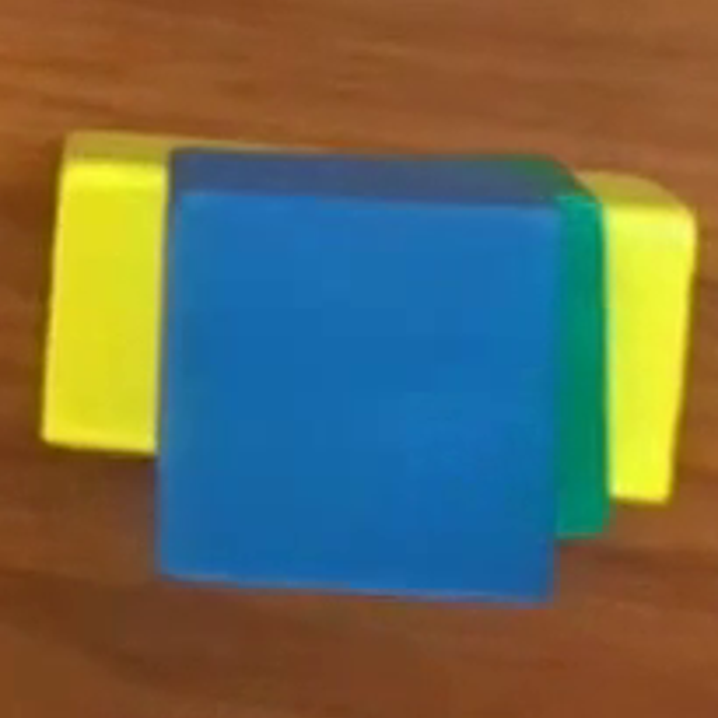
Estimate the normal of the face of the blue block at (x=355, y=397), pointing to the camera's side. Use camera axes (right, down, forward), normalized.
x=0.04, y=0.17, z=-0.98
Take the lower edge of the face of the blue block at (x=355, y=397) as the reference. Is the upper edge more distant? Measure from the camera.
Nope
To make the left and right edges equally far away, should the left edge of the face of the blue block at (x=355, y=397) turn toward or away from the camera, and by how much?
Turn it 2° away from the camera
